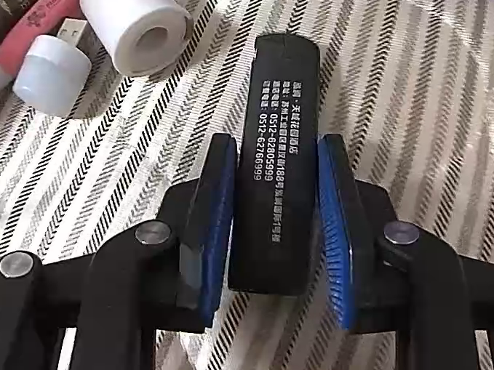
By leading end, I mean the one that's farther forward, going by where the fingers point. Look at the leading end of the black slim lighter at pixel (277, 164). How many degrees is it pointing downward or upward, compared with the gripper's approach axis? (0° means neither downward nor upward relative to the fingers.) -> Up by 42 degrees
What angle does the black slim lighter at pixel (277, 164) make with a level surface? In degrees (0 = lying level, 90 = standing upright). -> 2 degrees
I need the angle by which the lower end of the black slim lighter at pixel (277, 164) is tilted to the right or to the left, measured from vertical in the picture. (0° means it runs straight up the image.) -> Left by 5 degrees
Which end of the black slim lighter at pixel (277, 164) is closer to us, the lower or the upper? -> Lower
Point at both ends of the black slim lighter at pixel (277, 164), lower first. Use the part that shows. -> (264, 293) and (289, 33)
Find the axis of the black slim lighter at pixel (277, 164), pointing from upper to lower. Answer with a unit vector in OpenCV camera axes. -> [-0.12, 0.97, -0.22]
